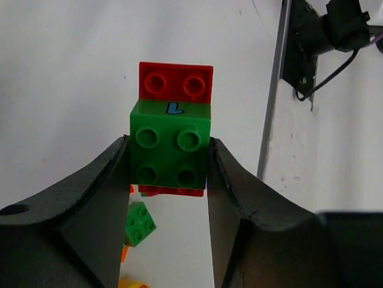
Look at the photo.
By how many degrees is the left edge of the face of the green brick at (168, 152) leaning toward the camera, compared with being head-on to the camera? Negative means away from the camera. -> -5
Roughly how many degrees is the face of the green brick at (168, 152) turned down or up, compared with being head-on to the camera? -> 24 deg down
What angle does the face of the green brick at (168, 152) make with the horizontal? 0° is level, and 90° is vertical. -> 50 deg
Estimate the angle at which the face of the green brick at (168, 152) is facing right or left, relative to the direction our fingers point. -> 2 deg left
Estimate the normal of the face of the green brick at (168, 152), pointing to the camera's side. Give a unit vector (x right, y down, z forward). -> [-0.02, 0.39, -0.92]
